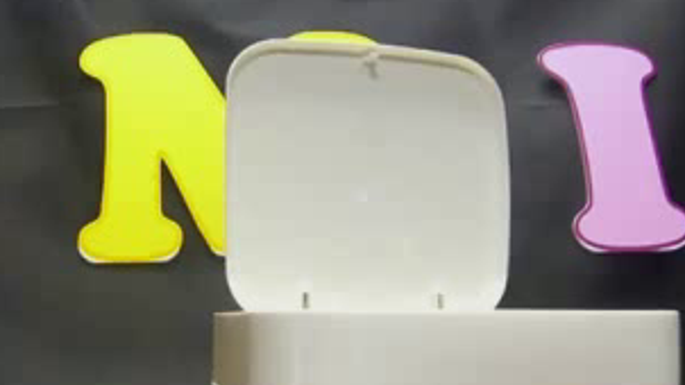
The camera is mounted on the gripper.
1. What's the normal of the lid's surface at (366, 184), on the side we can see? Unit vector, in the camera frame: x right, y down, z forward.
[0.21, -0.15, -0.97]
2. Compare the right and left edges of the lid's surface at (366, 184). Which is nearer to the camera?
The left edge
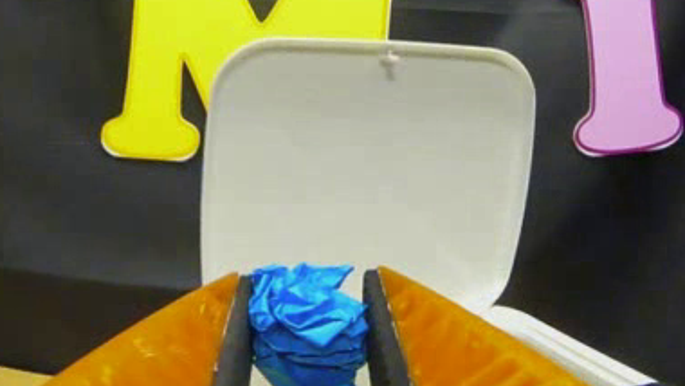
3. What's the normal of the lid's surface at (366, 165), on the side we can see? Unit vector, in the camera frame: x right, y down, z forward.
[0.17, 0.25, -0.95]
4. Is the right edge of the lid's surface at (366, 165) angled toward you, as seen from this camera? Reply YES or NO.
NO
